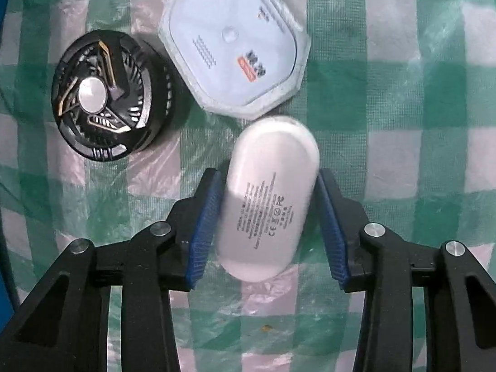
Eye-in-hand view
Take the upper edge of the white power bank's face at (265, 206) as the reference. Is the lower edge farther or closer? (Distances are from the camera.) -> farther
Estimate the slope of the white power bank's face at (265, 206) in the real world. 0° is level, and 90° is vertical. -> 2°
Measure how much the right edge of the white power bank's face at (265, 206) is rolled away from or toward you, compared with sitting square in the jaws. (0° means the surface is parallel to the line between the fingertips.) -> 1° away from me
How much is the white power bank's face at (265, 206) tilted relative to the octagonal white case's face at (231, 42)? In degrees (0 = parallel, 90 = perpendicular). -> 4°
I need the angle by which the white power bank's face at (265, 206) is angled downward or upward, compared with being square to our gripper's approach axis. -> 15° upward
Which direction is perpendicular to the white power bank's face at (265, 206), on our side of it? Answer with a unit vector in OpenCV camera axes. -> x=-0.04, y=0.27, z=-0.96
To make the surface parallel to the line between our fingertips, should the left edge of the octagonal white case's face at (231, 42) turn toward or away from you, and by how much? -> 0°
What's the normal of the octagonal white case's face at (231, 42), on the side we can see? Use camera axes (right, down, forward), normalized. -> x=-0.06, y=0.33, z=-0.94
